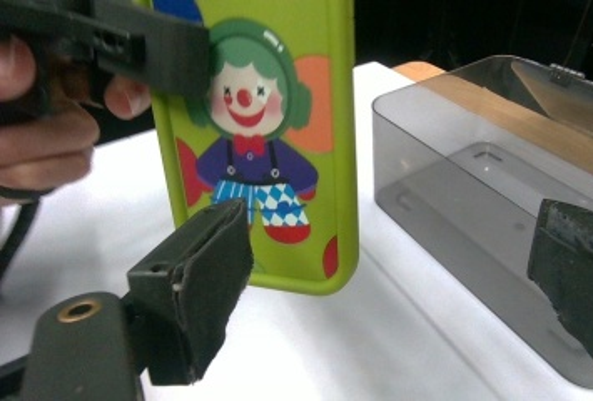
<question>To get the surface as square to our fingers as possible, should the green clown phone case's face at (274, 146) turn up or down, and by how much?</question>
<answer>Turn it up by 1°</answer>
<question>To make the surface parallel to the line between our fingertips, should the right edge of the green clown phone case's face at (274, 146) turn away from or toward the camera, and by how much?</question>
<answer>Turn it away from the camera by 19°</answer>
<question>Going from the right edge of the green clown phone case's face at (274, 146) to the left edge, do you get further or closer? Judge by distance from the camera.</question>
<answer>Further</answer>
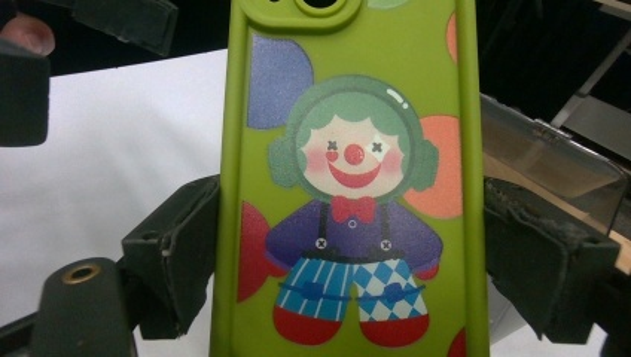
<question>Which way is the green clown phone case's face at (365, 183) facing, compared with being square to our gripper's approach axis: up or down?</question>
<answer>Up</answer>
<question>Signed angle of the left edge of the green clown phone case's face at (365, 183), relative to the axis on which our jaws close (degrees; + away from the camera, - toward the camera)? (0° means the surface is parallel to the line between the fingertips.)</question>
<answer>3</answer>
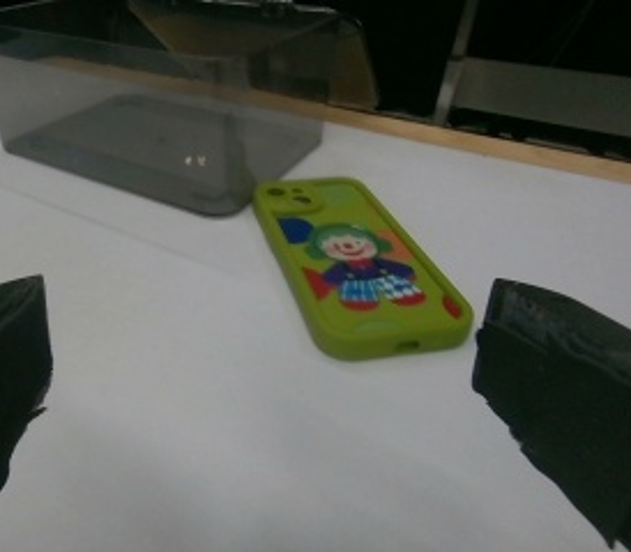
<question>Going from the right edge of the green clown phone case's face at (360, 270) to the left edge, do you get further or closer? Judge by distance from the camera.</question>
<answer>Closer</answer>
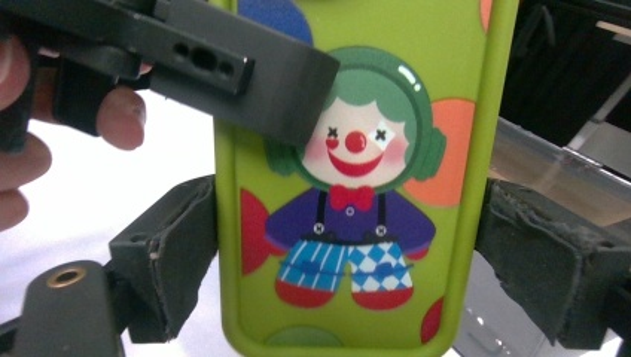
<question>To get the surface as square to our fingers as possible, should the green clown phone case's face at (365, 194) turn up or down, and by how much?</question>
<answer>Turn it down by 8°</answer>
